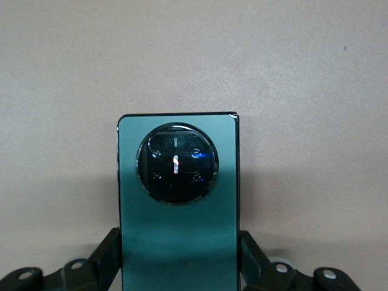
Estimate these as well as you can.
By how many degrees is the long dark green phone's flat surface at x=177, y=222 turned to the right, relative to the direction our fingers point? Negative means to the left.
-2
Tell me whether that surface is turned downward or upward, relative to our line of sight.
down
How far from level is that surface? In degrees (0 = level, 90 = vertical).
5°
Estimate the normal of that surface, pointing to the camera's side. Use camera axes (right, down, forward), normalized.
(-0.04, 0.07, -1.00)
